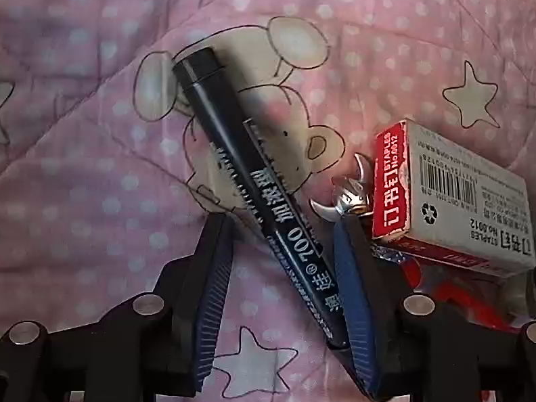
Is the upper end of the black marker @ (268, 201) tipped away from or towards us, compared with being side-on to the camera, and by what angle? Towards by 11 degrees
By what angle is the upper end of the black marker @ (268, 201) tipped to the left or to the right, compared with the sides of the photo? Left by 30 degrees
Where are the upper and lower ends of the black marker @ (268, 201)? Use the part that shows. (188, 55) and (353, 343)
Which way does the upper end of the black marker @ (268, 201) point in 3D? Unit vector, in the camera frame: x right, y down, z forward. [-0.49, -0.86, -0.16]
